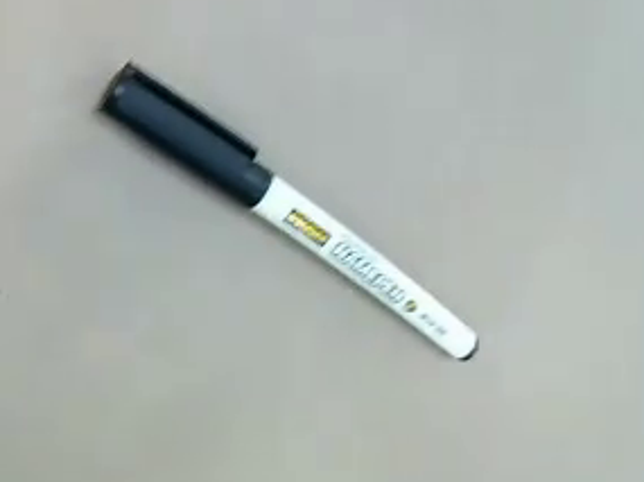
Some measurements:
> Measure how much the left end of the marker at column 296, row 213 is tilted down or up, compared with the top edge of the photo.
36° up
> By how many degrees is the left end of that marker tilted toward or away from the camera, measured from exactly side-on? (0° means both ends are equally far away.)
24° toward
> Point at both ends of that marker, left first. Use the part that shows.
column 109, row 85 and column 474, row 353
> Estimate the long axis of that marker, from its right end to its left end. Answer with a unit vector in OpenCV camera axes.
(-0.74, -0.53, -0.42)
